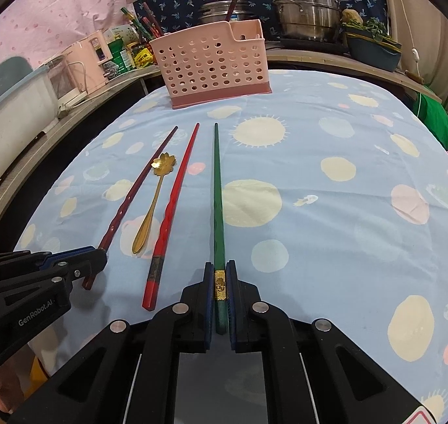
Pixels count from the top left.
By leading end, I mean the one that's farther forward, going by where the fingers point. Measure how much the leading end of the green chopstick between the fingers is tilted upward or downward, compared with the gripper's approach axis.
34 degrees up.

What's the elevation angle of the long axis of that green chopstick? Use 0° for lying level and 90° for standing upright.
4 degrees.

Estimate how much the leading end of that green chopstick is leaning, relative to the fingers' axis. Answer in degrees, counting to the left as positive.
2

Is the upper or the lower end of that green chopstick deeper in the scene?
Upper.

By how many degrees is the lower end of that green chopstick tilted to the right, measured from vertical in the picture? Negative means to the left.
2

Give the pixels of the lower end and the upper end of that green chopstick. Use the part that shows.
column 221, row 334 and column 216, row 123

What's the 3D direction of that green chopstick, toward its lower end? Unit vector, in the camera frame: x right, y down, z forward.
x=0.04, y=0.73, z=-0.69

